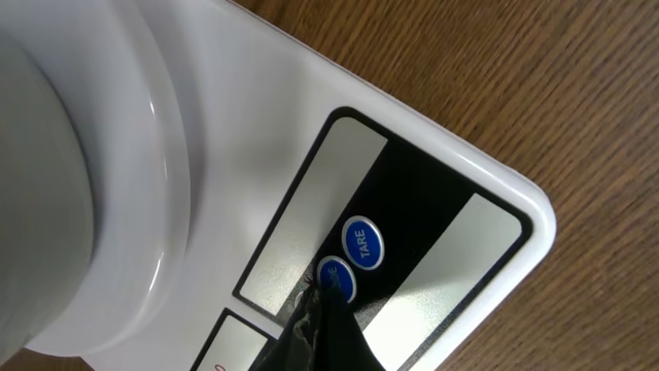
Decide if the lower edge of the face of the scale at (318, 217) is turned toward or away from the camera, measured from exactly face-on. away
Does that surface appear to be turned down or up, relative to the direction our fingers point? up
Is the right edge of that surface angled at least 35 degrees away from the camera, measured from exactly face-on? no
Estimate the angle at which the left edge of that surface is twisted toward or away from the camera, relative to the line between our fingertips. 15 degrees away
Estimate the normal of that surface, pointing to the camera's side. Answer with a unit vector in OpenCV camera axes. x=-0.26, y=0.23, z=-0.94
